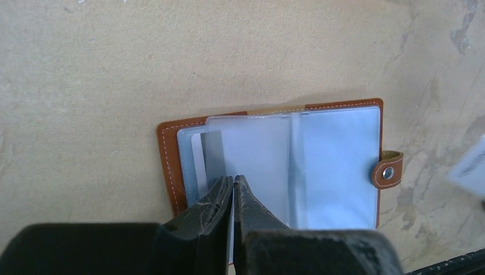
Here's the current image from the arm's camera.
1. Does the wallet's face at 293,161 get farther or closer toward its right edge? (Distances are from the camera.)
farther
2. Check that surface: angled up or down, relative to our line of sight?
down
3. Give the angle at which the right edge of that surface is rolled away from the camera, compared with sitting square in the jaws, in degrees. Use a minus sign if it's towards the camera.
19
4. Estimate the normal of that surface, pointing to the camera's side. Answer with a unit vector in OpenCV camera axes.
[0.31, 0.18, -0.93]
